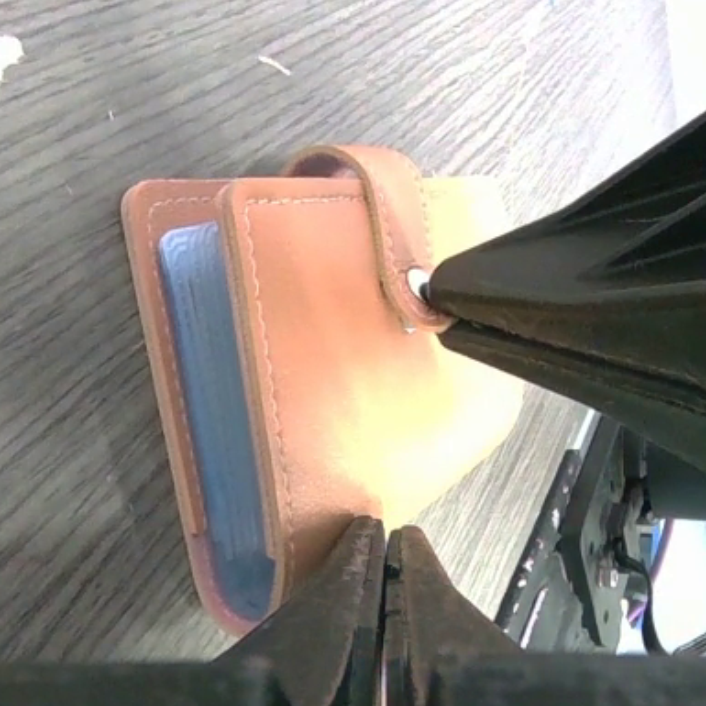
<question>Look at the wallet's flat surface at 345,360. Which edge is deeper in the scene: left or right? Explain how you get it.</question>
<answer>Normal (right, down, forward): x=0.82, y=-0.07, z=-0.57
Result: right</answer>
